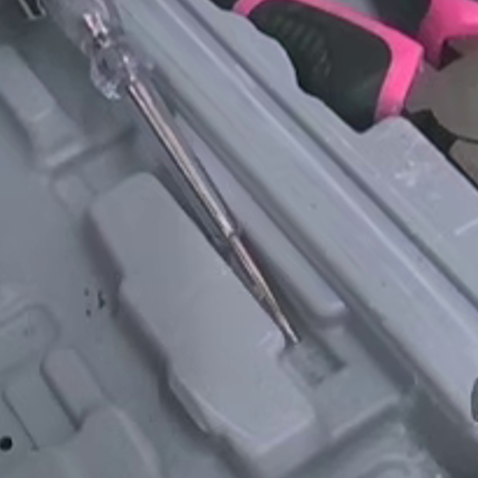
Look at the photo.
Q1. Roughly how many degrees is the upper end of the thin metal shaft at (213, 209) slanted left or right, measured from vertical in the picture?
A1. Left by 31°

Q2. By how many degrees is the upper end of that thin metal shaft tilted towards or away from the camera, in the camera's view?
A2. Away from the camera by 29°

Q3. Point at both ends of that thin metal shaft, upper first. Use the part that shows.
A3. (131, 73) and (294, 343)

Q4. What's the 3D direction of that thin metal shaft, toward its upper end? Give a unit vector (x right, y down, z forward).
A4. x=-0.47, y=-0.77, z=0.43

